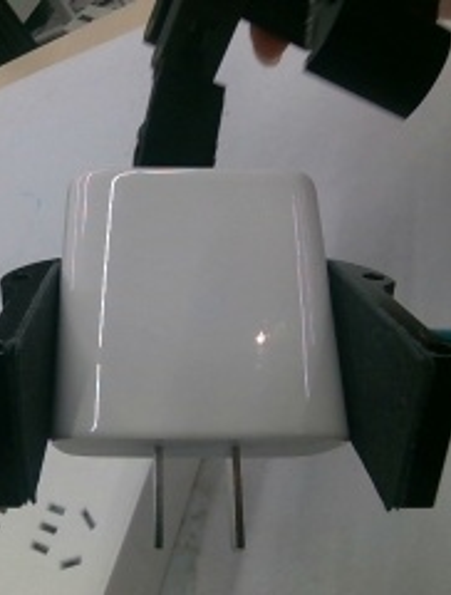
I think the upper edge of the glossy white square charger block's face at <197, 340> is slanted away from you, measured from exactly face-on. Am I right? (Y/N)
Y
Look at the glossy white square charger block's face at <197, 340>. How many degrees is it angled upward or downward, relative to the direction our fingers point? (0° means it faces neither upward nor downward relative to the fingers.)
39 degrees upward
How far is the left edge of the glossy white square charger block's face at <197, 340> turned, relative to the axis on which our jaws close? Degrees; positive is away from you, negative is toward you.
-1
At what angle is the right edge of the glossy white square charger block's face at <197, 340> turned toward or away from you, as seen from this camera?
6 degrees away from me
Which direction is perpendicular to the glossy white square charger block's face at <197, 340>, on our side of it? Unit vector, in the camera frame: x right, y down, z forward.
[0.15, -0.36, -0.92]
